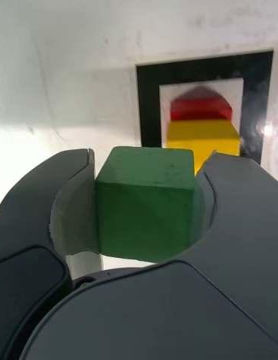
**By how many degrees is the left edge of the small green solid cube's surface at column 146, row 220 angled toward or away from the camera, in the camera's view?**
Away by 6°

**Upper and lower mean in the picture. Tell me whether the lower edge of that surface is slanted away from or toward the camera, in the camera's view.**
Away

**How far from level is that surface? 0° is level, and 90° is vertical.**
5°

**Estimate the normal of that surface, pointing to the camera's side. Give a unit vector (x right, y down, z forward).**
(-0.11, 0.37, -0.92)

